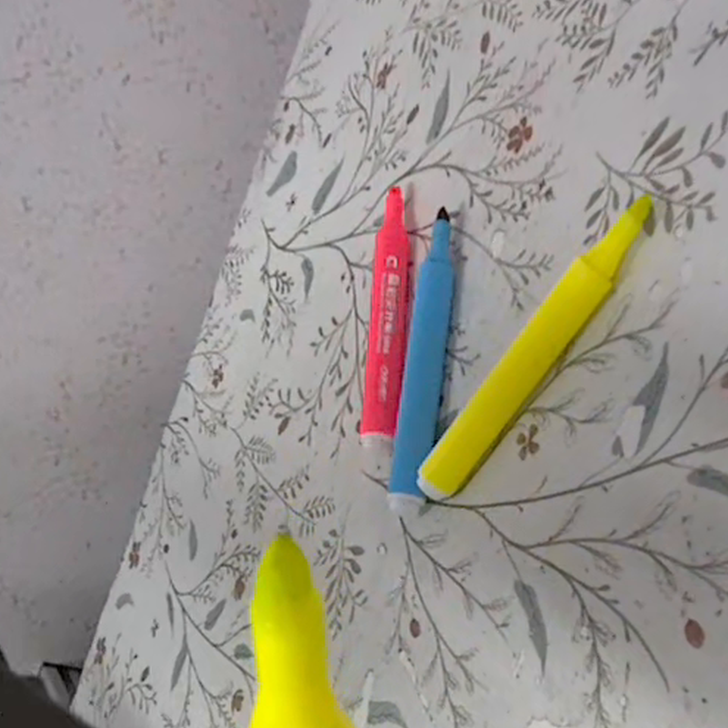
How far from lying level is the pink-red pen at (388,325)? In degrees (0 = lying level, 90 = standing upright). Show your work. Ends: upper (399,187); lower (377,456)
Axis, lower to upper (right, down, forward): (0.09, -0.87, 0.48)
Up: (-0.81, -0.33, -0.49)
Result: 1 degree
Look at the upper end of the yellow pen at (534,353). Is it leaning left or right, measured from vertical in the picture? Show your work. Ends: upper (650,199); lower (426,496)
Result: right
